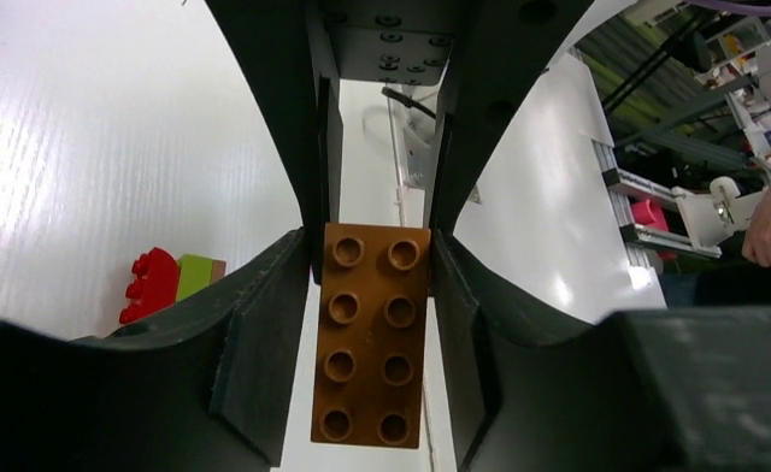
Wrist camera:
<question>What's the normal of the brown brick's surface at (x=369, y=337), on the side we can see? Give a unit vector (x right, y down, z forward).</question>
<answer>(0.02, -0.05, -1.00)</answer>
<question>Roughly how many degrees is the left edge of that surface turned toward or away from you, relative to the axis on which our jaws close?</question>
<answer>2 degrees toward.</answer>
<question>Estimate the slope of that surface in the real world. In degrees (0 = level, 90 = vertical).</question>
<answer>42 degrees.</answer>
